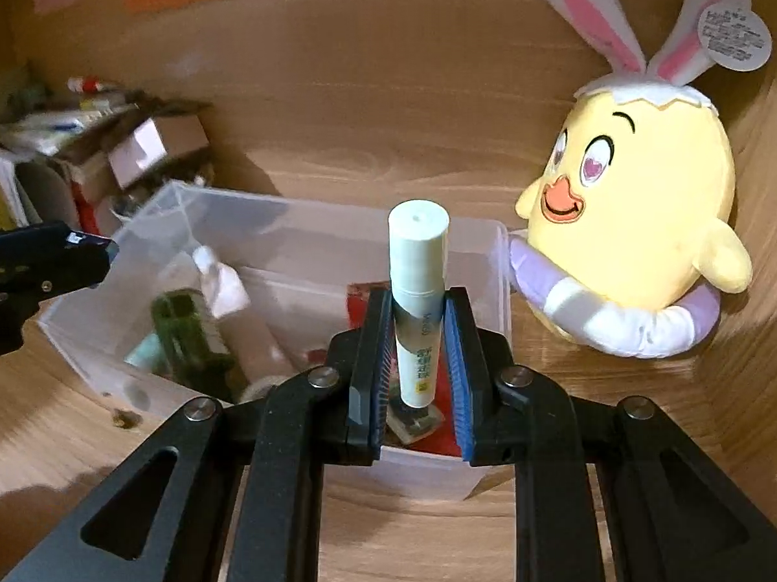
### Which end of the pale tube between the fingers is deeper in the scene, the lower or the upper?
lower

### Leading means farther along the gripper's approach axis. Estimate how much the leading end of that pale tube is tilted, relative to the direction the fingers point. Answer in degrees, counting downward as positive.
71

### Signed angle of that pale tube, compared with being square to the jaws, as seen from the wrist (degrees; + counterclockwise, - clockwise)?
0

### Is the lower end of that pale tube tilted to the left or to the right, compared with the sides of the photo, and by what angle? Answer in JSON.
{"direction": "left", "degrees": 1}

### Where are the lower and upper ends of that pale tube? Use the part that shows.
(418, 408) and (420, 200)

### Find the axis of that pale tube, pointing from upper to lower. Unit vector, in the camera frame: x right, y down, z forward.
[0.04, 0.68, 0.73]

